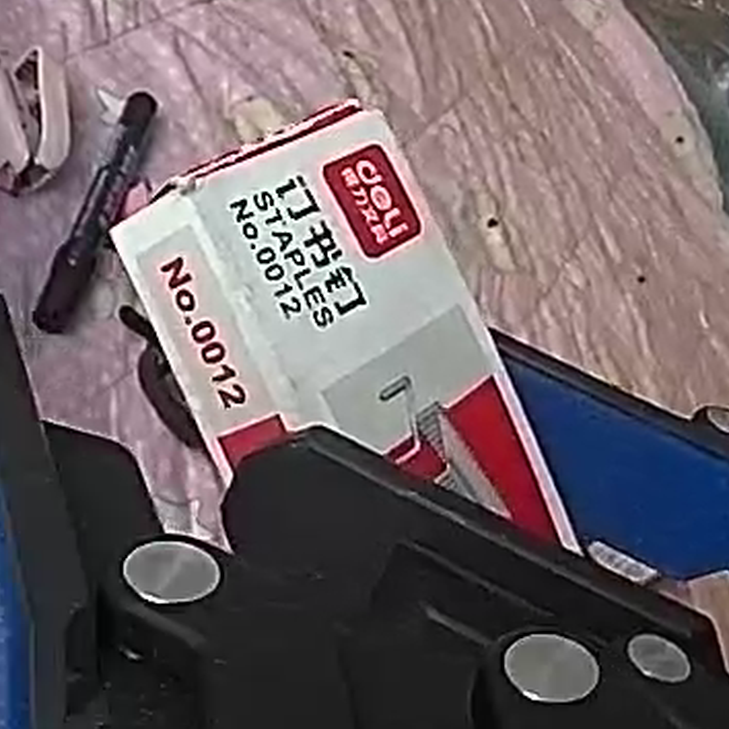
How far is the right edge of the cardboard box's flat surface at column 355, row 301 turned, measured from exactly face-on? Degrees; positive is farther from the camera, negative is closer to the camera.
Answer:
43
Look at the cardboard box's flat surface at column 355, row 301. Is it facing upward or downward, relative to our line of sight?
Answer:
up
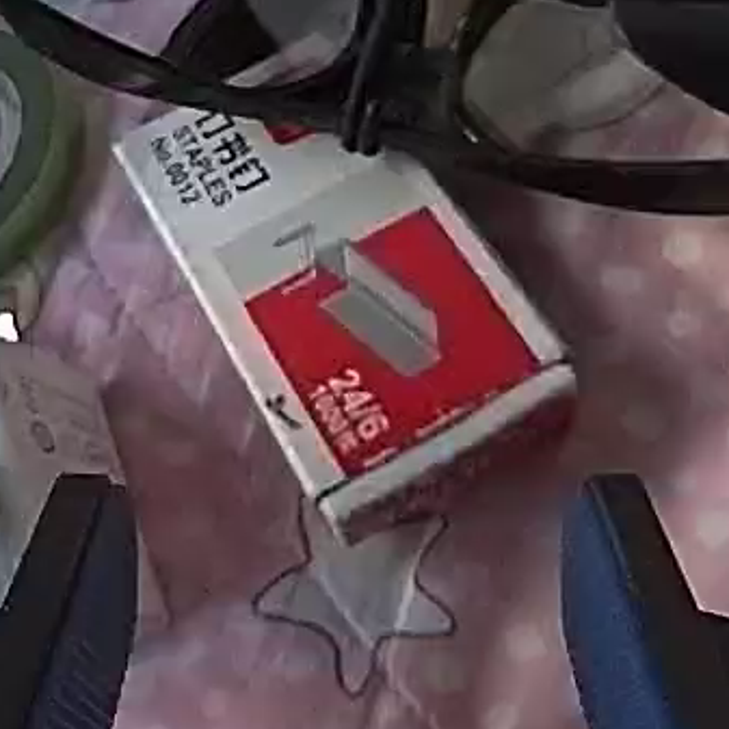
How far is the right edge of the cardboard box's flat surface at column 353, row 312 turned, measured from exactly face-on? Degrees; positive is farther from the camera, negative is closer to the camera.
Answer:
-12
